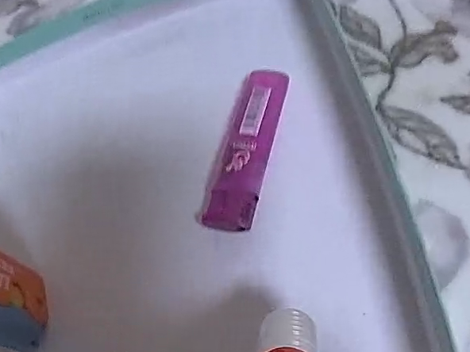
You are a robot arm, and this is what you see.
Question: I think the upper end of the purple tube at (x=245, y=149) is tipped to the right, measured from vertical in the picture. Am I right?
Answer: Yes

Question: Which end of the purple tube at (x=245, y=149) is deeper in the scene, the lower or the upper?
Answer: Upper

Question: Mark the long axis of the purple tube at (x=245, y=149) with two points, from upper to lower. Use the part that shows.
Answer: (x=269, y=68) and (x=222, y=231)

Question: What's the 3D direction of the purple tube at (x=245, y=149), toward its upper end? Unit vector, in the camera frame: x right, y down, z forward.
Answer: (0.24, -0.87, 0.43)

